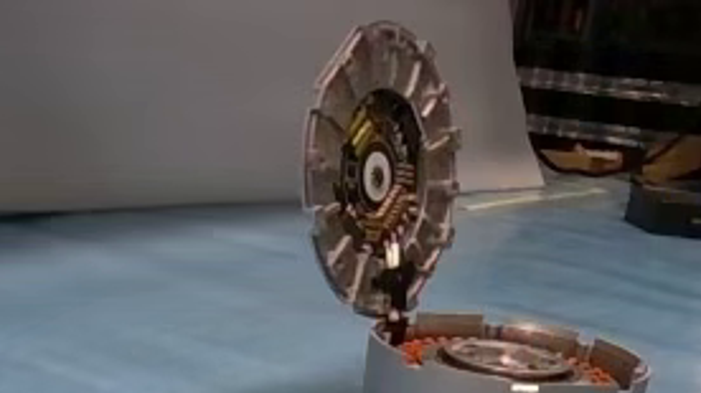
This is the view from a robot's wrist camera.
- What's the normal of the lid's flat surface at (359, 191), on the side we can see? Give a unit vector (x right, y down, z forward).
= x=0.53, y=0.03, z=-0.85
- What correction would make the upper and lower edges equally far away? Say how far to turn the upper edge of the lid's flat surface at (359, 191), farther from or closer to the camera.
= turn it farther from the camera by 2 degrees
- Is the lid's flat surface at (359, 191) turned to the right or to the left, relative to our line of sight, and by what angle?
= to the right by 32 degrees
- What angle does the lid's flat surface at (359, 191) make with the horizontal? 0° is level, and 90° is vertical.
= 82 degrees
